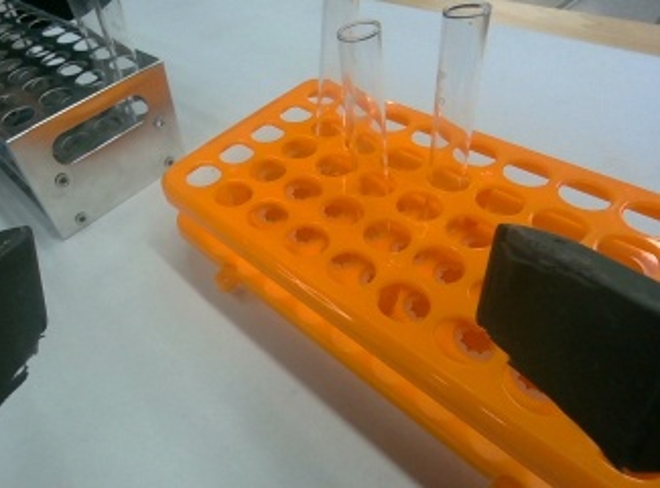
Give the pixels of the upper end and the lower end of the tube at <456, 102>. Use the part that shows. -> <468, 3> and <445, 190>
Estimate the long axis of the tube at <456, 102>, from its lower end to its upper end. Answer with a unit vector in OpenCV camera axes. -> [-0.09, -0.65, -0.76]
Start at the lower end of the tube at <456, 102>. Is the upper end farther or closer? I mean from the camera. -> Closer.
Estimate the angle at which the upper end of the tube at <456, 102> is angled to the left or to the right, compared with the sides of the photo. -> Right by 7 degrees.
